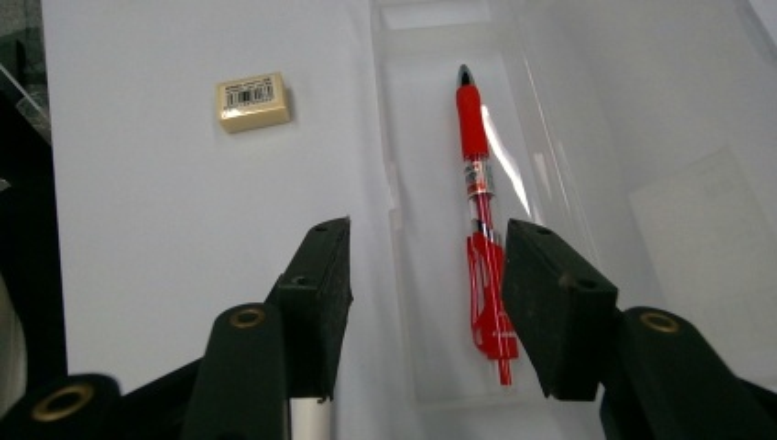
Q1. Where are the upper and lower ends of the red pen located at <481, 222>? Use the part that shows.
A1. <465, 64> and <496, 384>

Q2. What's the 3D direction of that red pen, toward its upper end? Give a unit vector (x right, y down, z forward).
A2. [-0.01, -0.94, 0.35]

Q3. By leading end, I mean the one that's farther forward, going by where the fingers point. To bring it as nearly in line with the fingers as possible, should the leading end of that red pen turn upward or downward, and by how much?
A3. turn it 52 deg down

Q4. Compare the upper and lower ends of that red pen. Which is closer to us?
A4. lower

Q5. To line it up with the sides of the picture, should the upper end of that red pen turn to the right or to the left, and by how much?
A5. turn it 6 deg right

